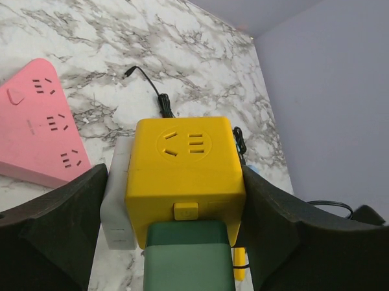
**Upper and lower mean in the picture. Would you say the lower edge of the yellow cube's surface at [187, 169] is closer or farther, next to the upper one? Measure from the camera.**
closer

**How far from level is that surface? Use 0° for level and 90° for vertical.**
53 degrees

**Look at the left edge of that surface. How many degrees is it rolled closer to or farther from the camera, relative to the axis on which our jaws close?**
farther from the camera by 1 degree

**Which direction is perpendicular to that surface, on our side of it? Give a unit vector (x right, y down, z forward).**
(0.01, -0.72, -0.70)

